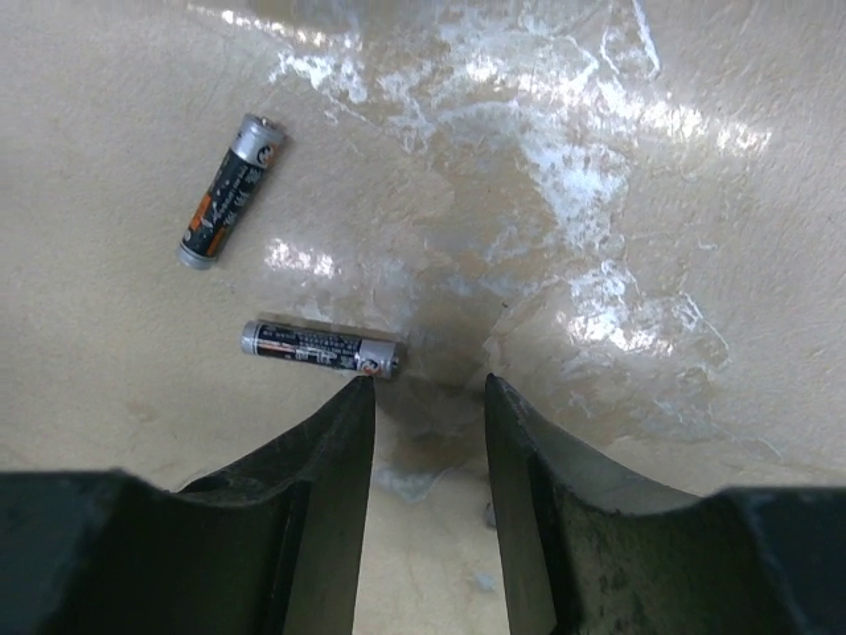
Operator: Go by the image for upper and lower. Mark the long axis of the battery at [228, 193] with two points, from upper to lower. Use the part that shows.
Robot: [269, 120] and [188, 265]
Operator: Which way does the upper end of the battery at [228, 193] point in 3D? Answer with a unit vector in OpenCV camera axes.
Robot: x=0.58, y=-0.76, z=-0.30
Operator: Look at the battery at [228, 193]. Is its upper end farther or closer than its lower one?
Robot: Closer
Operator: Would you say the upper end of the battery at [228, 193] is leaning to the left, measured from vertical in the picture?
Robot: Nope
